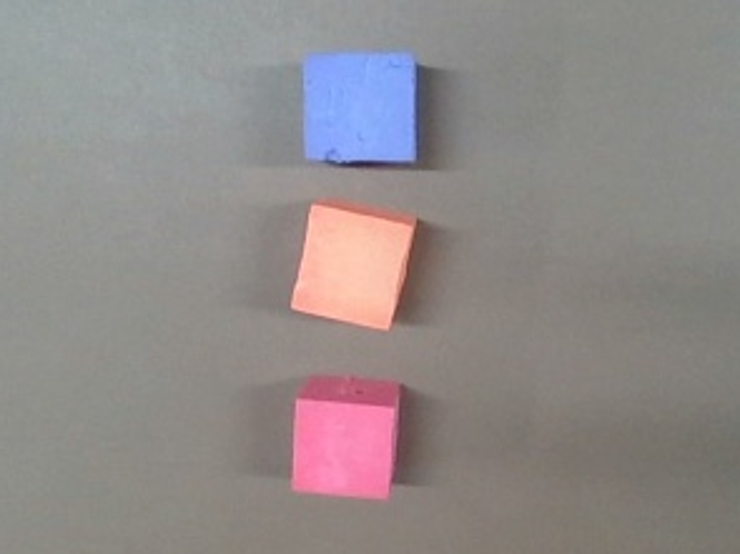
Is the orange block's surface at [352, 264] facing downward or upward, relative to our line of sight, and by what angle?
6° downward.
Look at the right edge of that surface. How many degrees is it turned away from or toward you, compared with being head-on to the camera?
5° toward me.
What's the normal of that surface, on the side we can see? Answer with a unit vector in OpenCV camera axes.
x=-0.06, y=0.12, z=-0.99
